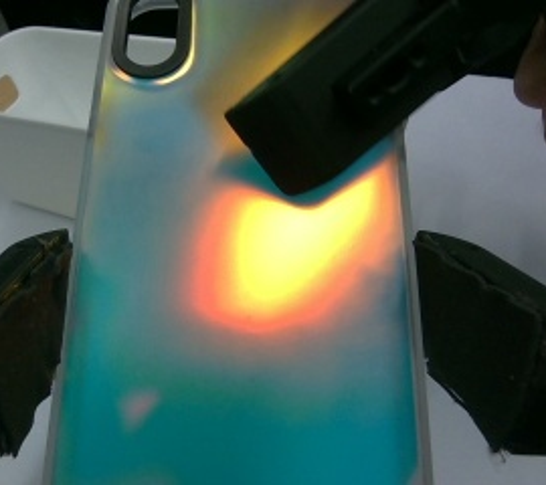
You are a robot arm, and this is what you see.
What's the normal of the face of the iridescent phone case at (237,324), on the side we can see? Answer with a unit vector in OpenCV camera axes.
[0.11, -0.33, -0.94]
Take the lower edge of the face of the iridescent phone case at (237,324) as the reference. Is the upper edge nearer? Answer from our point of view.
No
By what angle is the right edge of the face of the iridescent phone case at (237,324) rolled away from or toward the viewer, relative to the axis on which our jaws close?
Toward the viewer by 3°
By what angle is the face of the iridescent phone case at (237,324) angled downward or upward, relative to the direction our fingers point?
Upward by 37°
